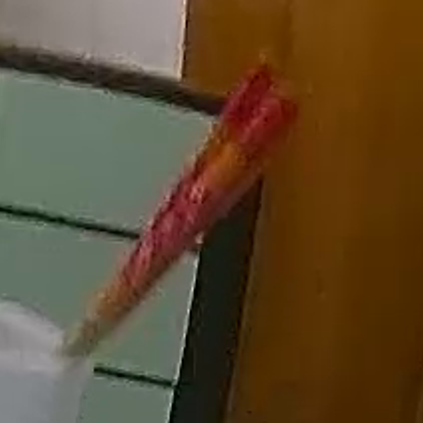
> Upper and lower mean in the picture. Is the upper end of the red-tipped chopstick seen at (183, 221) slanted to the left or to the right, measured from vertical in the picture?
right
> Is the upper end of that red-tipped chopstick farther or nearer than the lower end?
nearer
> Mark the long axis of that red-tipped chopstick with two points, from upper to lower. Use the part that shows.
(288, 84) and (73, 358)
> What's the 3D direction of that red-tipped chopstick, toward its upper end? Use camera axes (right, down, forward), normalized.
[0.63, -0.77, -0.12]
